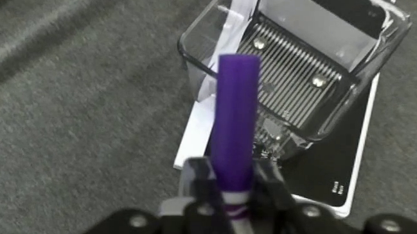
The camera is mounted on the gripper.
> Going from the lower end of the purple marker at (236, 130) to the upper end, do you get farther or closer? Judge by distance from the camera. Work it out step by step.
Ends: upper (240, 54); lower (231, 205)
Axis, lower to upper (right, down, forward): [0.04, -0.99, -0.13]
Result: Closer.
